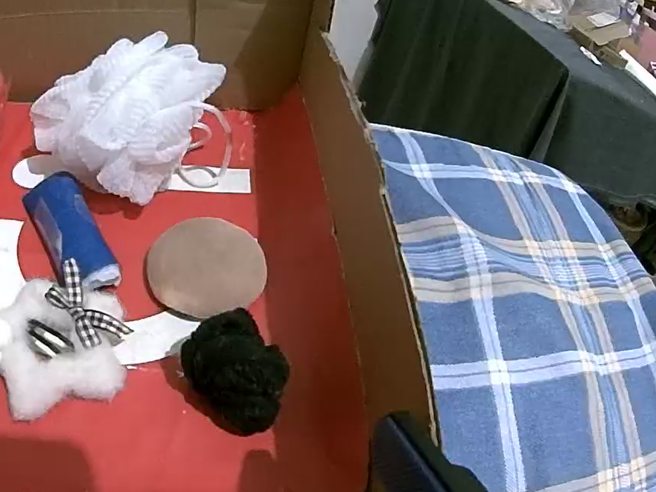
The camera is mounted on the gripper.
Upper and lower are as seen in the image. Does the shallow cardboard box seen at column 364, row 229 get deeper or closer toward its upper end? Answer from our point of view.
Deeper
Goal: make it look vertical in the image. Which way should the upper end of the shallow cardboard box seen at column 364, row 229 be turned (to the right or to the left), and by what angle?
Turn it 13 deg right
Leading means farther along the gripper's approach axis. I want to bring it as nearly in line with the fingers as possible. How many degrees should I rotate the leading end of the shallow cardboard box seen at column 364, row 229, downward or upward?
Turn it 40 deg down
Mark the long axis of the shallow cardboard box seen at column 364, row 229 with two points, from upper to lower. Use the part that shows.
column 306, row 35 and column 398, row 430
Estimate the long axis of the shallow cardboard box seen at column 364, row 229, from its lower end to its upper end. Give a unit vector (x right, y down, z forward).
x=-0.12, y=-0.77, z=0.63
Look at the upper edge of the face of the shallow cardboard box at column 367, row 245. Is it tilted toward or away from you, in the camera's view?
Away
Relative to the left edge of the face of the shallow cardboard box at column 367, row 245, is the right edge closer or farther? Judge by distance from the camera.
Closer
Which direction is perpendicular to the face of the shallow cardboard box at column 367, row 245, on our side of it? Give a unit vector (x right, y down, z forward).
x=-0.95, y=-0.10, z=-0.30
